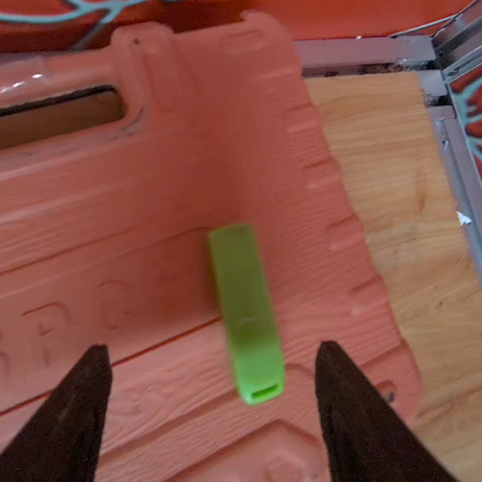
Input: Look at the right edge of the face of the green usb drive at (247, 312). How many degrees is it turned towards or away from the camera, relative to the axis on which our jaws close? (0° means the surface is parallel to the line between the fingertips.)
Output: Away from the camera by 5 degrees
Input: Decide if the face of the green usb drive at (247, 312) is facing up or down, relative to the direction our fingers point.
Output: Up
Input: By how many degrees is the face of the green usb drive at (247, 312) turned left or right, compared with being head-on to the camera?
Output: Right by 10 degrees
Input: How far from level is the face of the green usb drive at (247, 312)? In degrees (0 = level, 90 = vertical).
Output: 7 degrees
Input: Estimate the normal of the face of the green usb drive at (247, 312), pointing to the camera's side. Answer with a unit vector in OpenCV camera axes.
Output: (0.15, -0.08, -0.99)
